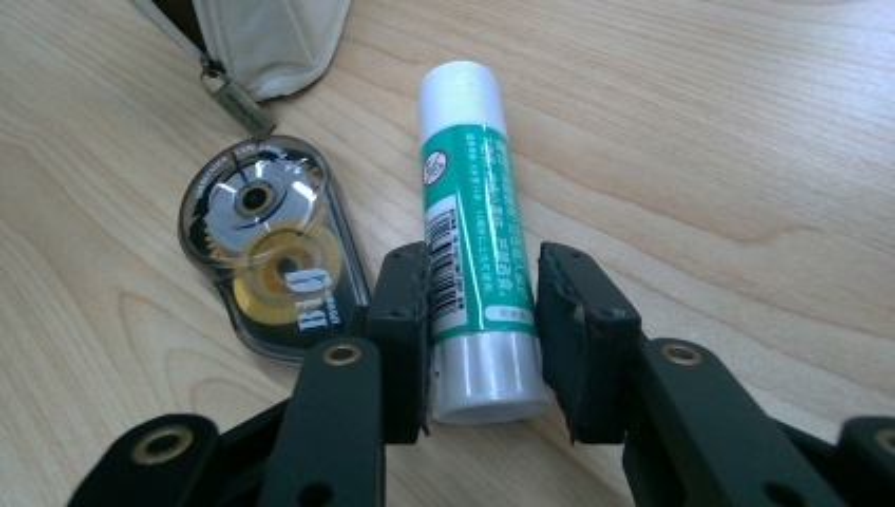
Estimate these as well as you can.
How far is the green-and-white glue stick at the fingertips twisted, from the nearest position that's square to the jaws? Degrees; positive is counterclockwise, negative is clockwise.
4
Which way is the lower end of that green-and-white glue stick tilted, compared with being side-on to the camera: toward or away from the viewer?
Toward
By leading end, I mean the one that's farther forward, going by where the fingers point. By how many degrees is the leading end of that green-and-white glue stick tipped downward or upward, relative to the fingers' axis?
46 degrees up
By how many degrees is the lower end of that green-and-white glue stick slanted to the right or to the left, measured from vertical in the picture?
5 degrees right
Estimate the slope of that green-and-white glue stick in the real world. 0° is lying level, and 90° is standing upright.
3 degrees
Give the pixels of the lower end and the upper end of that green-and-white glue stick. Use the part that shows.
x=489, y=423 and x=460, y=61
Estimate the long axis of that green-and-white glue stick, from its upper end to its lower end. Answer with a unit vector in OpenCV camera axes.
(0.04, 0.90, -0.44)
